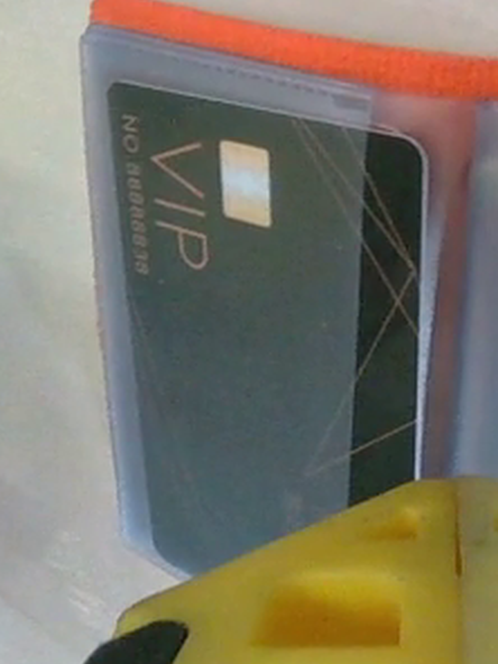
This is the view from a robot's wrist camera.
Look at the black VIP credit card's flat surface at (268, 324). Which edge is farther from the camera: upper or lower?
the lower edge
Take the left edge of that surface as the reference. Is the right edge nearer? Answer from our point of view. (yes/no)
yes
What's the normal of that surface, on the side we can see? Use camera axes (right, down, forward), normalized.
[-0.69, 0.37, -0.62]
